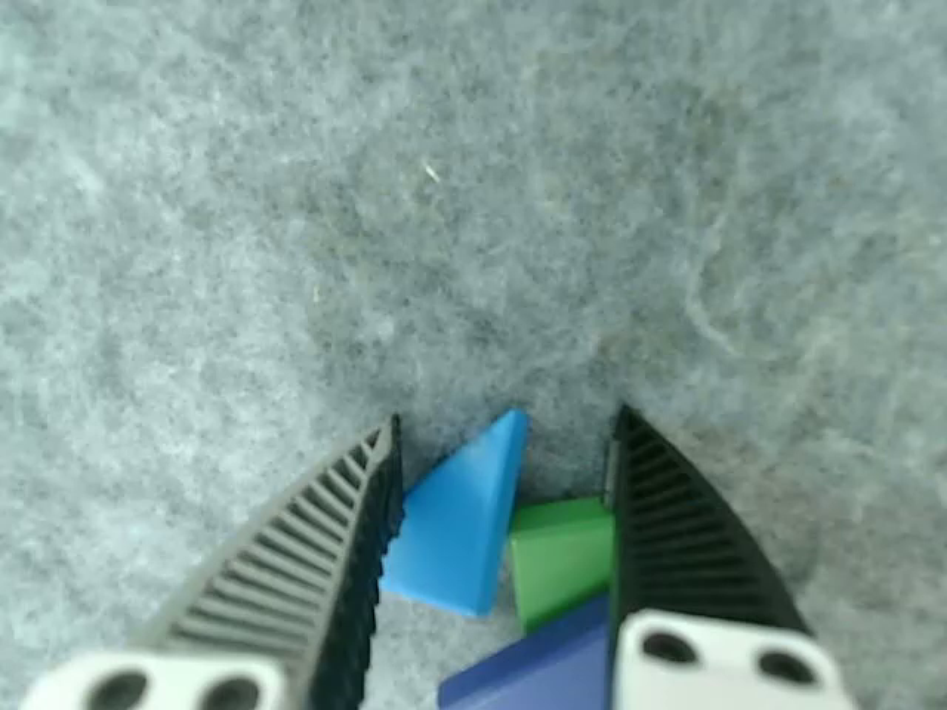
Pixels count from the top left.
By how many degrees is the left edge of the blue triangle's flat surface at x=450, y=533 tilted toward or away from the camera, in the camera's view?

21 deg away

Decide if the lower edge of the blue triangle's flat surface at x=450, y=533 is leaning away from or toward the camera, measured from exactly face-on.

Away

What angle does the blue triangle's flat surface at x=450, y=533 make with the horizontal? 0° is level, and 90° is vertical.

22 deg

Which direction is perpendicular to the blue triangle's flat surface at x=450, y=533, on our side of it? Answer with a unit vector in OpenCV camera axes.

[-0.30, 0.08, -0.95]

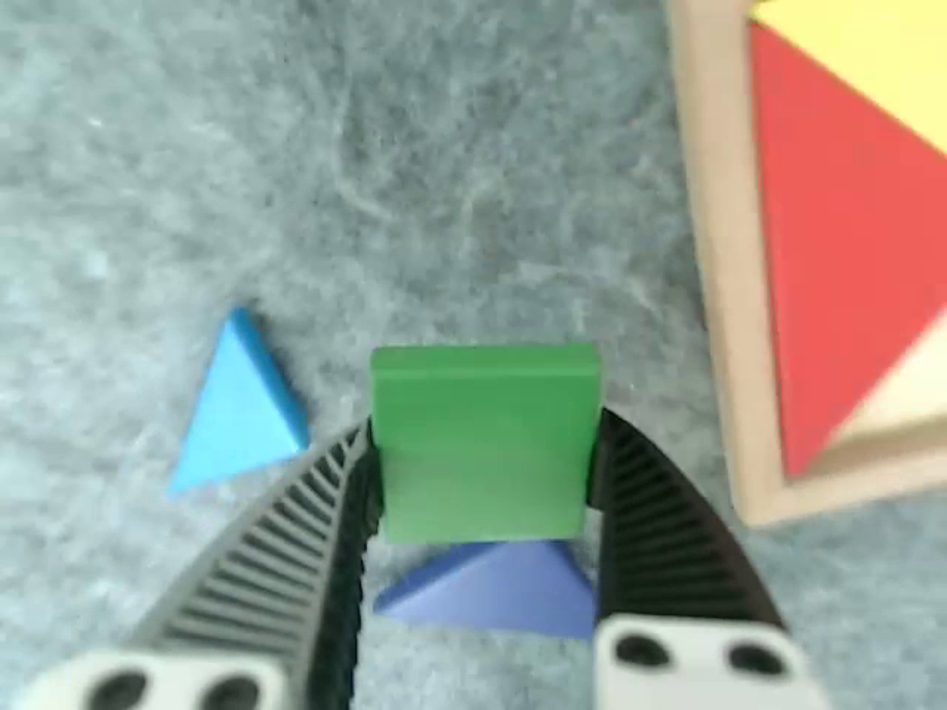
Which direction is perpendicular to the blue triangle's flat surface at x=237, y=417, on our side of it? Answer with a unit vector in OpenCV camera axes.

[0.01, 0.42, -0.91]

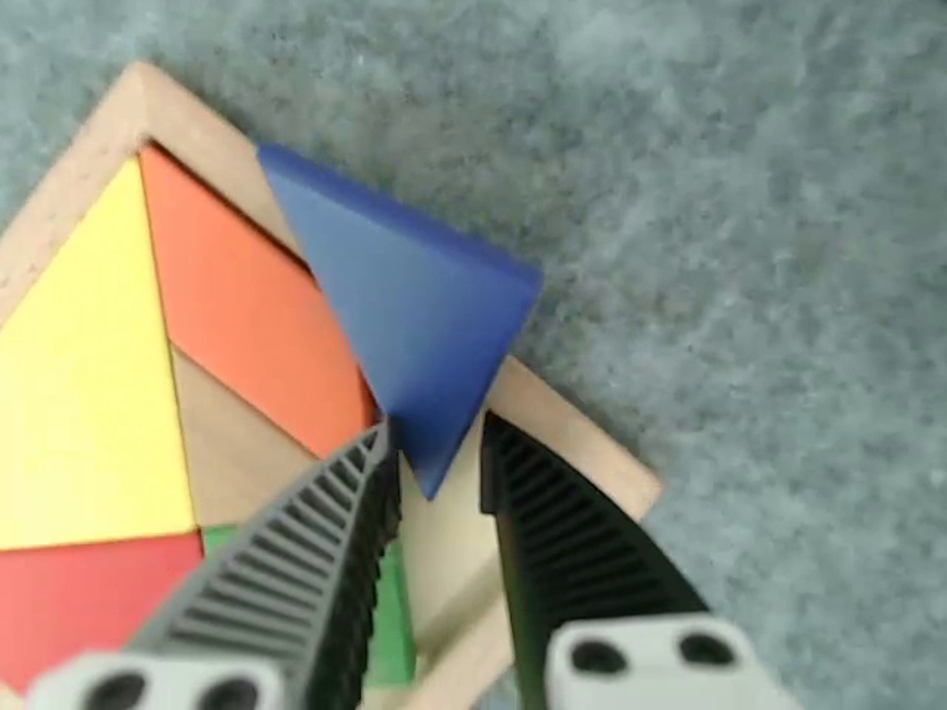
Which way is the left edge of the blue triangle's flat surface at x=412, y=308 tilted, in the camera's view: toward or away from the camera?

Away

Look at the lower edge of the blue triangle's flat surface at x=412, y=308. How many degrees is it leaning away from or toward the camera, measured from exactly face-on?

12 deg away

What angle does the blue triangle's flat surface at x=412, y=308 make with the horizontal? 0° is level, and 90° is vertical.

17 deg

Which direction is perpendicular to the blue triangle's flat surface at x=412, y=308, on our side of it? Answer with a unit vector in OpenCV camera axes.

[-0.29, 0.26, -0.92]

